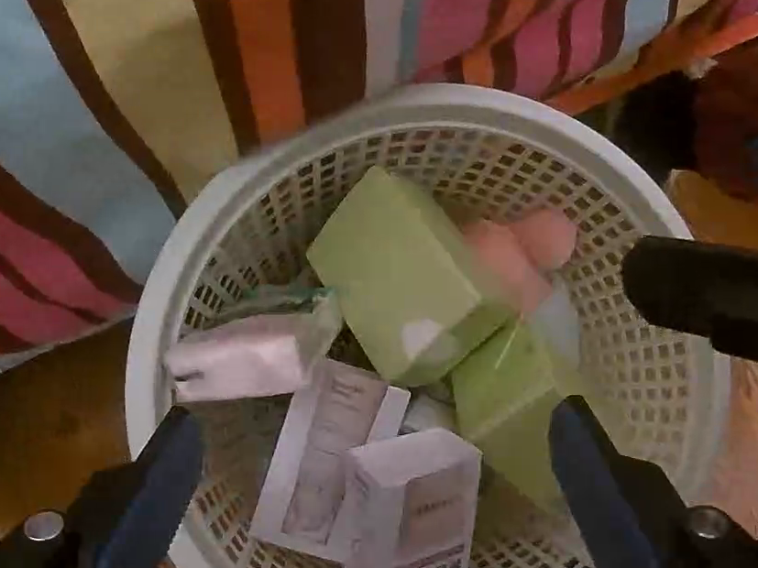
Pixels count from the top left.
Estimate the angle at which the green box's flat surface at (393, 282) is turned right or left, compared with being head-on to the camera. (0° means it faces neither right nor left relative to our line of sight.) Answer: 27° left
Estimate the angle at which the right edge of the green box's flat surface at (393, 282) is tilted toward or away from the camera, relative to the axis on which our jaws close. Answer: 30° toward
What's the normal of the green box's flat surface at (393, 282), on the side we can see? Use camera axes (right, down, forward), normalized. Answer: x=-0.48, y=-0.01, z=-0.88
